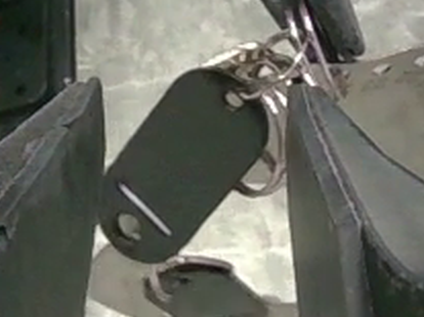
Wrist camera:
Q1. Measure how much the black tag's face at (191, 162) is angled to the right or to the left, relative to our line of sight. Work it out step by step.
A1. Normal (right, down, forward): x=-0.04, y=0.34, z=-0.94
Result: 3° to the left.

